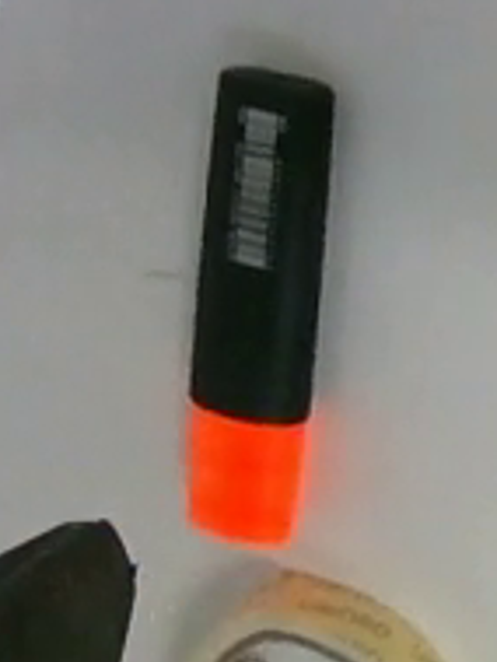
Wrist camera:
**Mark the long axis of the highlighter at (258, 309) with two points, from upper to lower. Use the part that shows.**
(279, 70) and (239, 544)

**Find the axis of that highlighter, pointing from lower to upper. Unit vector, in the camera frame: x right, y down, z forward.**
(0.08, -0.92, -0.38)

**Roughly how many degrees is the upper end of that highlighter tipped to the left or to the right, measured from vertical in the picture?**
5° right

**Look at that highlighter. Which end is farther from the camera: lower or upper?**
Lower

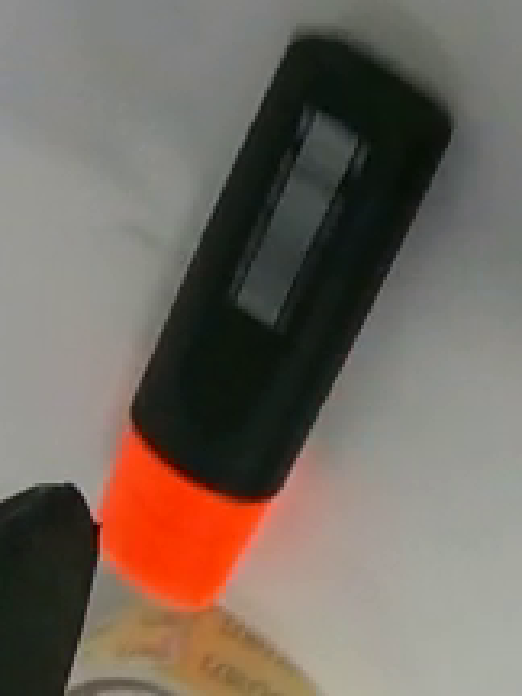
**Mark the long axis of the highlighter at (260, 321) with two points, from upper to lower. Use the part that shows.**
(381, 58) and (138, 590)

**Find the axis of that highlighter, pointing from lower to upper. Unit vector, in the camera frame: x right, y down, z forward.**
(0.32, -0.69, -0.65)

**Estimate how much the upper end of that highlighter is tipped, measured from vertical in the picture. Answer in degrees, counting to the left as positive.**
-25

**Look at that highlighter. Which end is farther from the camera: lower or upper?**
Lower

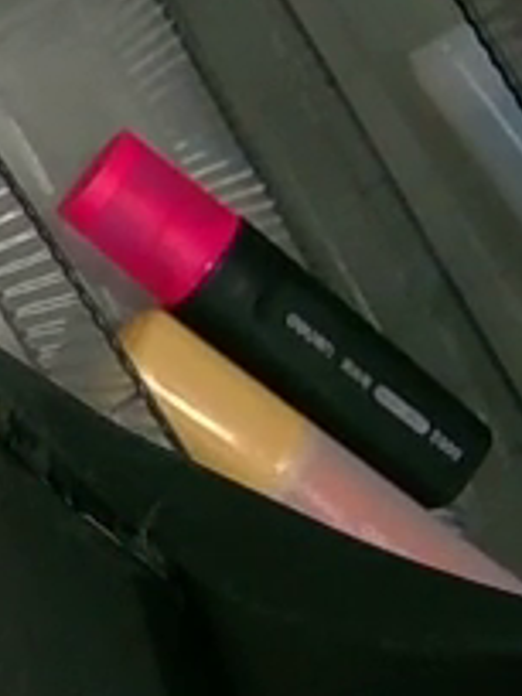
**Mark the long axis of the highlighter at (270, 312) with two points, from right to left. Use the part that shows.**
(473, 476) and (91, 167)

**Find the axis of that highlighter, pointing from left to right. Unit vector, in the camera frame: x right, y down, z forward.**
(0.70, 0.61, 0.37)

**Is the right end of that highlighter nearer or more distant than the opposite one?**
More distant

